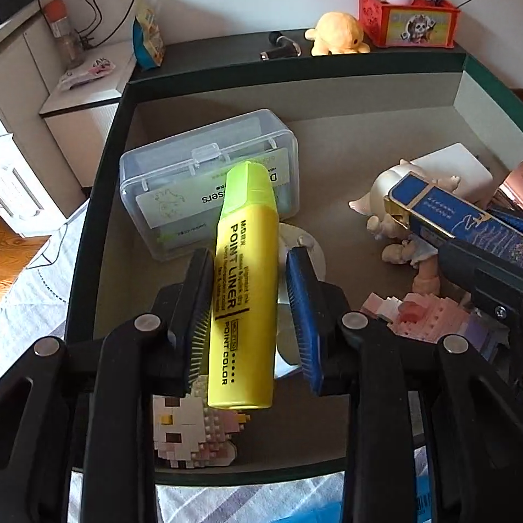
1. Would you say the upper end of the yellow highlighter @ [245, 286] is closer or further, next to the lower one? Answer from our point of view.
Further.
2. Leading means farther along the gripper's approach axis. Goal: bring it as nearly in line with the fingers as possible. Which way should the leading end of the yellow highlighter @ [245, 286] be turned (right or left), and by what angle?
Turn it left by 4 degrees.
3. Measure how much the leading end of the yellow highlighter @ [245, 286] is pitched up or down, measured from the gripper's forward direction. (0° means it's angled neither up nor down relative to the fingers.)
Up by 36 degrees.
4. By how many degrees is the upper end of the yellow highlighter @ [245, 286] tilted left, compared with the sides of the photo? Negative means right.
-4
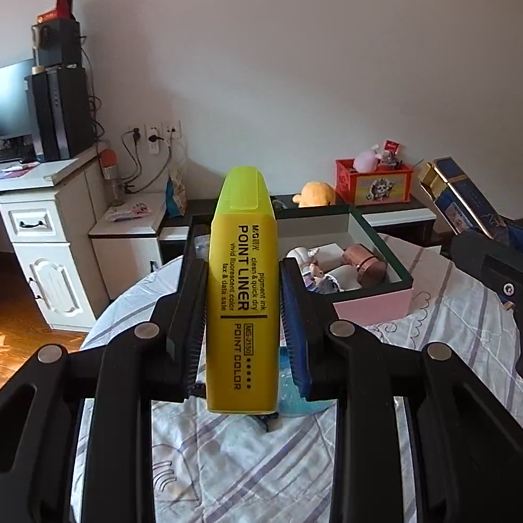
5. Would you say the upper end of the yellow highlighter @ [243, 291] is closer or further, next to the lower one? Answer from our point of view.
Further.
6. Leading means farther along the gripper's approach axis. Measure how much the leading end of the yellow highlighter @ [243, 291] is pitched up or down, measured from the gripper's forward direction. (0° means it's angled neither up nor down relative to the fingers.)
Up by 42 degrees.
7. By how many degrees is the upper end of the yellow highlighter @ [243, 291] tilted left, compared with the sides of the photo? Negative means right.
-1
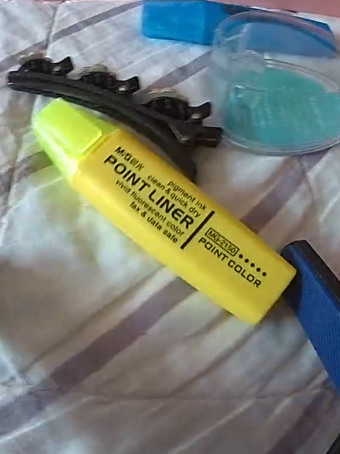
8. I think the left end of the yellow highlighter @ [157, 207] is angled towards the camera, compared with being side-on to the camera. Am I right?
No.
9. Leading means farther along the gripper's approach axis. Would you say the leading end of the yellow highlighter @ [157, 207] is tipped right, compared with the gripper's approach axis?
No.
